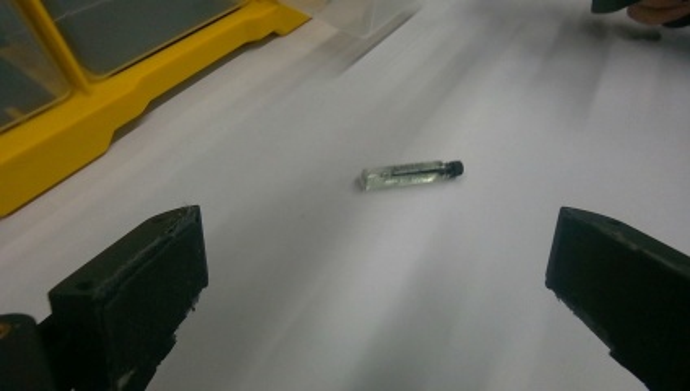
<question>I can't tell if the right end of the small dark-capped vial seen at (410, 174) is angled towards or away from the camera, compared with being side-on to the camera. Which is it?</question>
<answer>away from the camera</answer>
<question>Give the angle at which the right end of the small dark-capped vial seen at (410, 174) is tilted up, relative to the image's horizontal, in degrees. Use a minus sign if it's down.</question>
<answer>6</answer>
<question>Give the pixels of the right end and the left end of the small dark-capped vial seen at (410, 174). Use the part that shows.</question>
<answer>(463, 169) and (360, 180)</answer>
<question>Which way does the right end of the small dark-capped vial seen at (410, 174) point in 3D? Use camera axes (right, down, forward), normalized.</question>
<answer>x=0.98, y=-0.11, z=0.16</answer>
